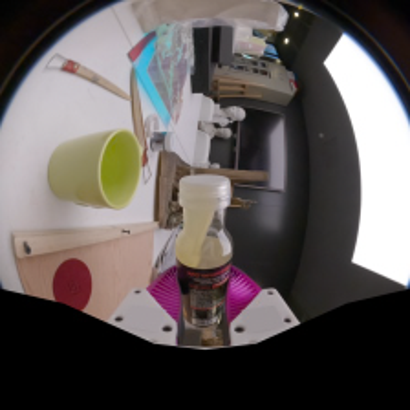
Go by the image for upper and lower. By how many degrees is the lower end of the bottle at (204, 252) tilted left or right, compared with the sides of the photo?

1 degree right

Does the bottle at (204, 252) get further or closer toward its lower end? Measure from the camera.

Further

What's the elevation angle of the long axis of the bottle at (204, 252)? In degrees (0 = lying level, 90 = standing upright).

6 degrees

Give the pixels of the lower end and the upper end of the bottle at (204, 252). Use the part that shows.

(205, 328) and (203, 174)

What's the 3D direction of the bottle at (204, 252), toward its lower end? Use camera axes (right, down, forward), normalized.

[0.01, 0.97, 0.23]

